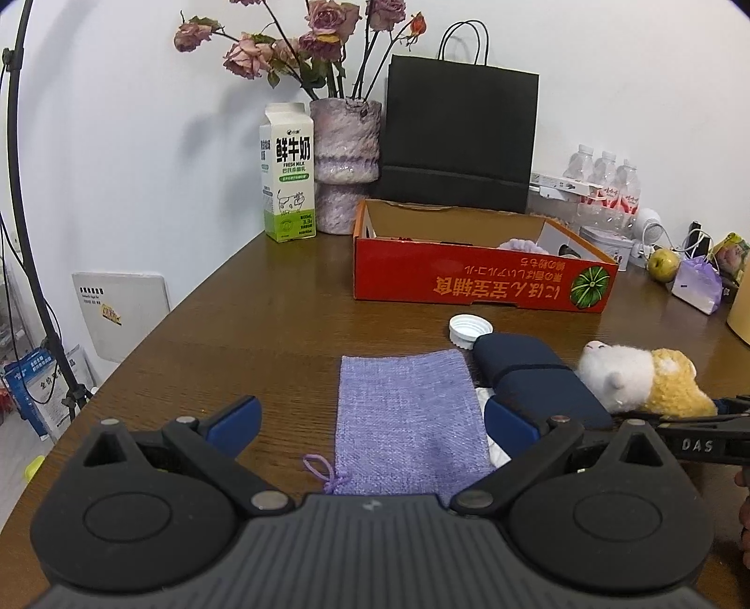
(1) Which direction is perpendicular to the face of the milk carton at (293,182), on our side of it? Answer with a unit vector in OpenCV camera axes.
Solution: x=0.54, y=0.40, z=-0.74
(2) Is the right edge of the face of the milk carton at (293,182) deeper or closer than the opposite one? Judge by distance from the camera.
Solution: deeper
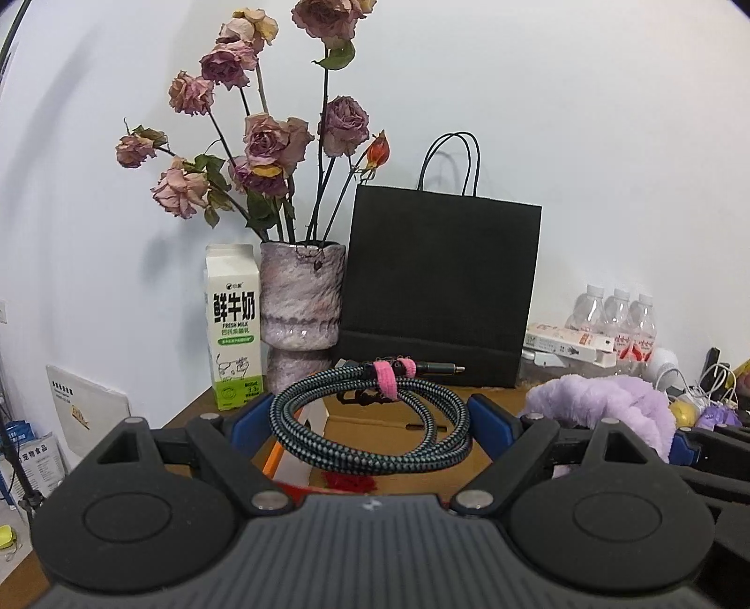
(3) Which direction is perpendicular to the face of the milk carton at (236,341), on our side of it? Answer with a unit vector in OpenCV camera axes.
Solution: x=0.52, y=0.21, z=-0.83
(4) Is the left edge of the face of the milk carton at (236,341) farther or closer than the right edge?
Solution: closer
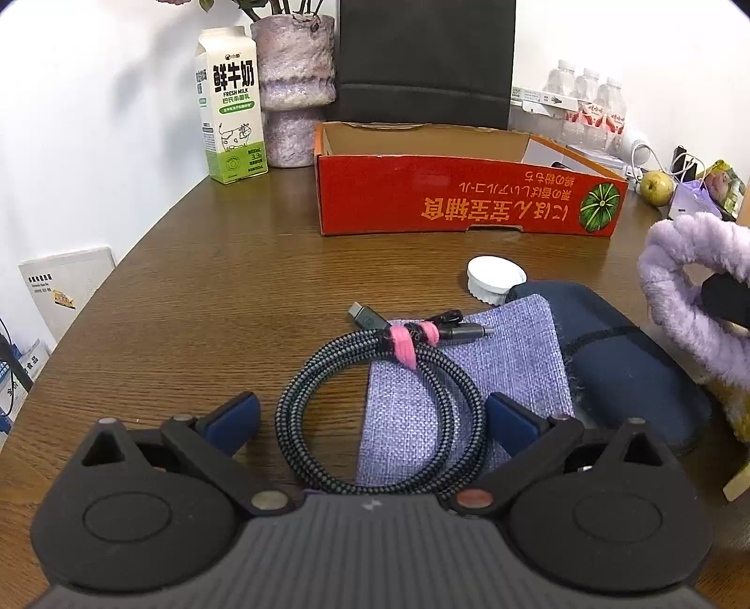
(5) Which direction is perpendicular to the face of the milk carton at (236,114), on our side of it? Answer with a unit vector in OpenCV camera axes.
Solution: x=0.65, y=0.45, z=-0.61
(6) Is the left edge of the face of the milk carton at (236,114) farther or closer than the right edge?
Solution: closer
